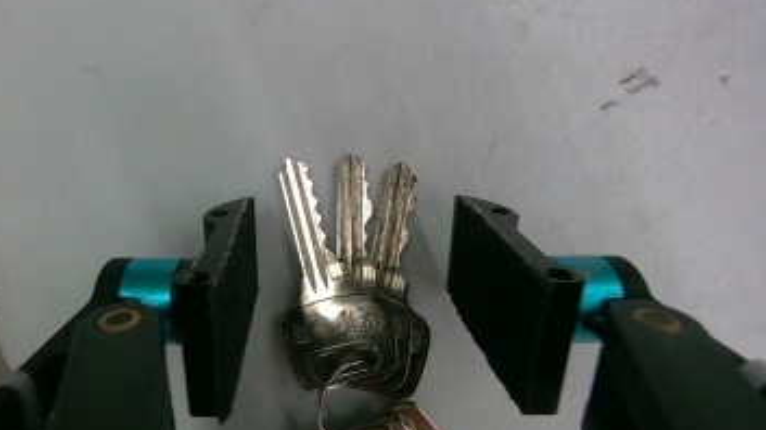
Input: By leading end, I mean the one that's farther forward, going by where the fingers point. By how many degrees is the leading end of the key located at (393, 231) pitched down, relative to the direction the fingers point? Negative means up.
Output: -62
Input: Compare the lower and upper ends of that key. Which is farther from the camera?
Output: the upper end
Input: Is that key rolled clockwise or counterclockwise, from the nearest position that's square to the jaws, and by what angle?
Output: clockwise by 11 degrees
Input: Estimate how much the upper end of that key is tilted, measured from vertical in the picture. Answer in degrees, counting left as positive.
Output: -8
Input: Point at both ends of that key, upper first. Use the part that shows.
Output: (402, 164) and (383, 298)
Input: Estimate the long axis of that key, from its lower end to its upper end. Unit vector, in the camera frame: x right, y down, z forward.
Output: [0.14, -0.97, 0.21]
